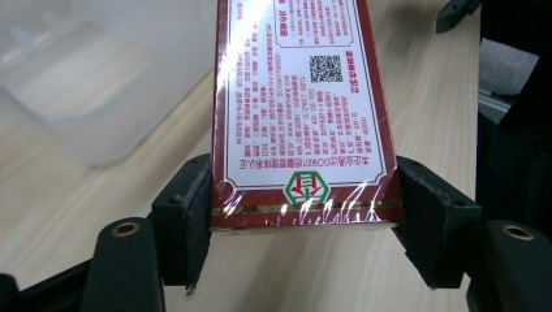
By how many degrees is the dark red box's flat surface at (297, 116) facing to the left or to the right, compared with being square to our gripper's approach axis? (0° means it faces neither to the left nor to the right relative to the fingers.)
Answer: right by 1 deg
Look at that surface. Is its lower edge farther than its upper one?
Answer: nope
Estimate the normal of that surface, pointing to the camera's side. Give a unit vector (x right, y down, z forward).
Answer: [0.02, -0.31, -0.95]
